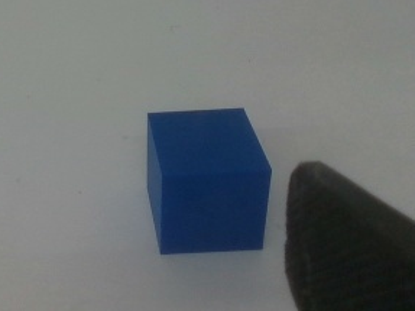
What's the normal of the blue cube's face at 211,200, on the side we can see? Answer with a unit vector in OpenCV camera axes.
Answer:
x=0.17, y=0.67, z=-0.72
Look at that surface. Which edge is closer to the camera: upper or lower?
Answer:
the upper edge
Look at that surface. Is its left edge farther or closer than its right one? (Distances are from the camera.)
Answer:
closer
